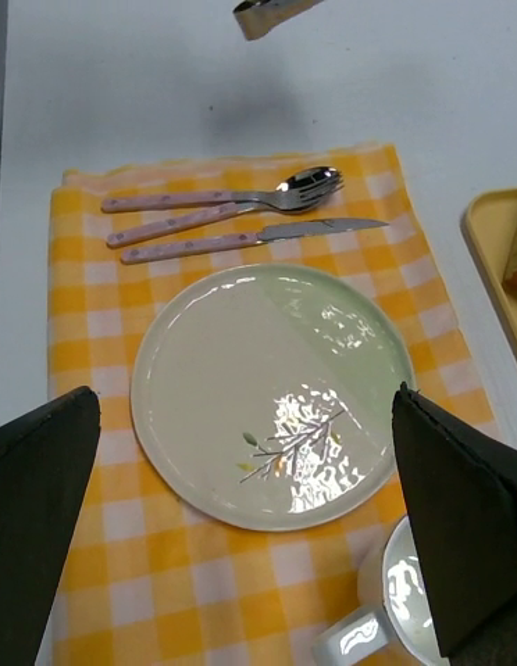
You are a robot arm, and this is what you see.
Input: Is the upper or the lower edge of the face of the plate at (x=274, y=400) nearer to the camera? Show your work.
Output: Normal (right, down, forward): (0.03, -0.47, -0.88)
Result: Lower
